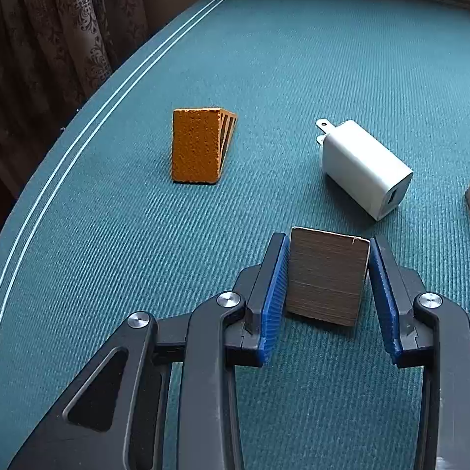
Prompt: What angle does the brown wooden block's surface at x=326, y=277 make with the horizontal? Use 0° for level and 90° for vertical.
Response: 48 deg

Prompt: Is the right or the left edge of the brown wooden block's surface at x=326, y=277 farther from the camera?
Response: left

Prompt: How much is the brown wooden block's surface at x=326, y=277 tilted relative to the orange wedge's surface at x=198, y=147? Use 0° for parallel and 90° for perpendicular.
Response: 17 deg

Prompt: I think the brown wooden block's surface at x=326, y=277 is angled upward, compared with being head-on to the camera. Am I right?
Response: no

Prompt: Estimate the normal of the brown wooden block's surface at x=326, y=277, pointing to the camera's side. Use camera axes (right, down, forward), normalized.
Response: x=-0.51, y=0.28, z=-0.81

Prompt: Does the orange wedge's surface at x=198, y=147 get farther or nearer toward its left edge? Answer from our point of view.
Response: farther

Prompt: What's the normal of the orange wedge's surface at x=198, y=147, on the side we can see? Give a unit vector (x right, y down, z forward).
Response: x=-0.24, y=0.29, z=-0.93

